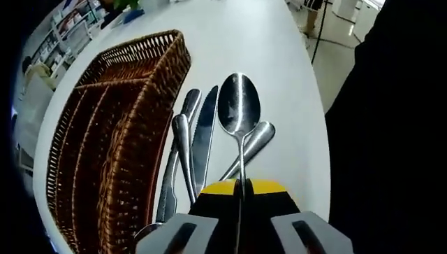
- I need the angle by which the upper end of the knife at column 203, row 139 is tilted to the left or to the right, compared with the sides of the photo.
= 8 deg right
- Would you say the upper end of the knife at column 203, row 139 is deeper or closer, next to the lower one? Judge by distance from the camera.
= deeper
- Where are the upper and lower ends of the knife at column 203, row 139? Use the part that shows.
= column 212, row 84 and column 197, row 194
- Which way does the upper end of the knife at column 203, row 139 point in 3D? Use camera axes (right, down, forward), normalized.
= [0.09, -0.90, 0.42]
